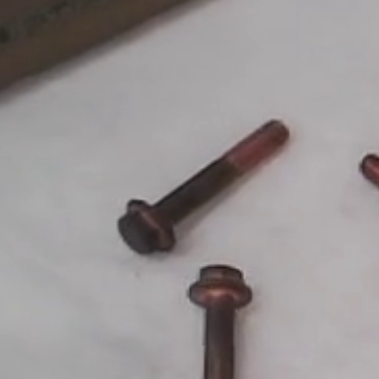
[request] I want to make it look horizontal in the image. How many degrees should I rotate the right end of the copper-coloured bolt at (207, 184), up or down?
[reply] Turn it 36° down
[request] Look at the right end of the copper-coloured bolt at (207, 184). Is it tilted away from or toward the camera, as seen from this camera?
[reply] Away from the camera
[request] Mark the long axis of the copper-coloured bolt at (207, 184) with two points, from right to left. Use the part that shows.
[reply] (286, 127) and (126, 243)
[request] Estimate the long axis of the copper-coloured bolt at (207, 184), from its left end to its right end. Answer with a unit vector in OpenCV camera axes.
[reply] (0.69, -0.53, 0.49)
